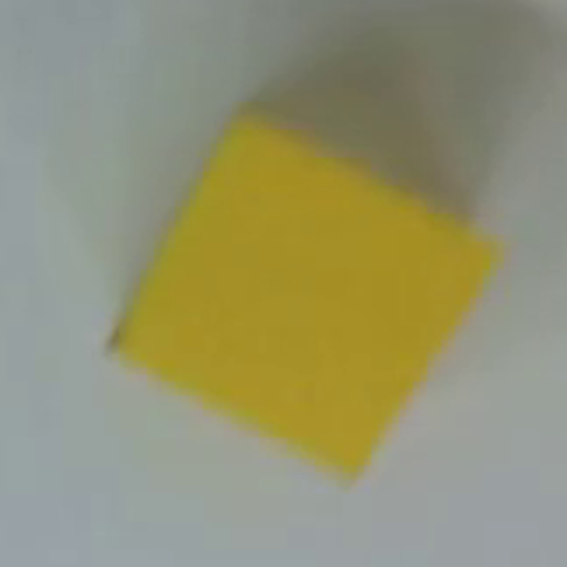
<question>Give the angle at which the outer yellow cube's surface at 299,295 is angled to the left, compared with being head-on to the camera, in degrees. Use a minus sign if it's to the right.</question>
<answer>-2</answer>
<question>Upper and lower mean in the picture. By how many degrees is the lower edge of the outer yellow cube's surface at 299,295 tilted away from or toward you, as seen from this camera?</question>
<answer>6° away</answer>
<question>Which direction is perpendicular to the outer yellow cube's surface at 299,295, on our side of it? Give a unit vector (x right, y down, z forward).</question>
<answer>x=0.03, y=0.10, z=-0.99</answer>
